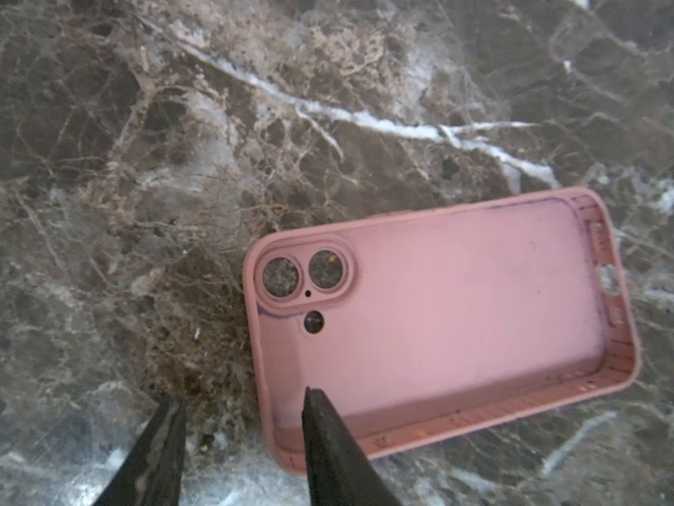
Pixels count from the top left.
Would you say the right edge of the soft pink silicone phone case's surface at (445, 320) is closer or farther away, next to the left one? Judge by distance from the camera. farther away
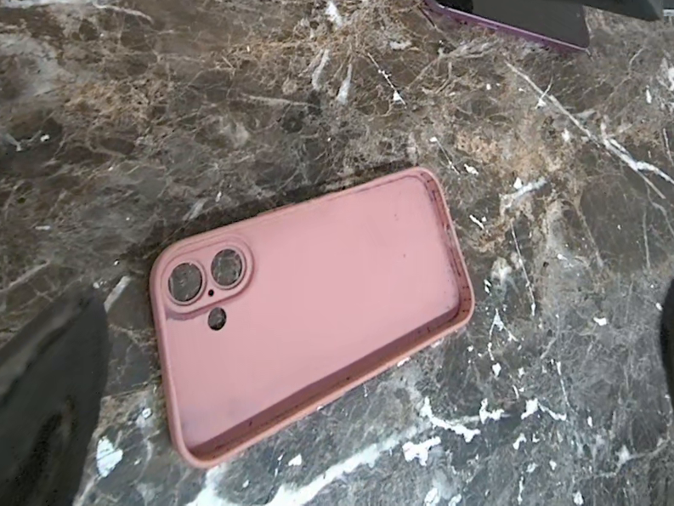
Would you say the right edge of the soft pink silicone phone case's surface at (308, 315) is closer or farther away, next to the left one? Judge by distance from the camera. farther away
